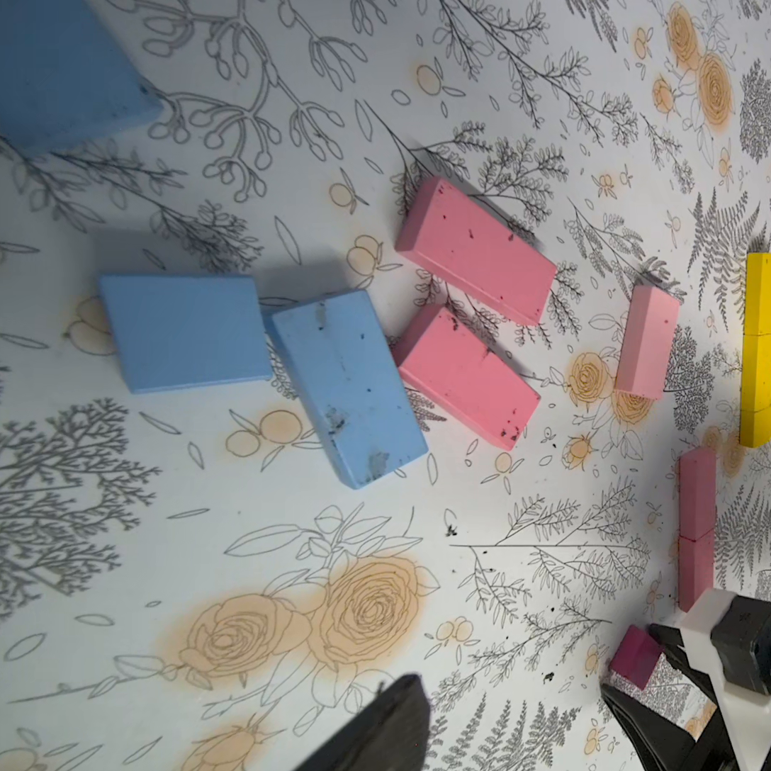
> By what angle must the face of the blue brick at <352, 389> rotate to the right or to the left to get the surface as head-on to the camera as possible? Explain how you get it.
Normal (right, down, forward): (0.37, 0.10, -0.92)
Result: turn it 19 degrees left
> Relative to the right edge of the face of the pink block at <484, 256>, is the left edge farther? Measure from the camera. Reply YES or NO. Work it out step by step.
Normal (right, down, forward): (0.36, 0.13, -0.92)
Result: NO
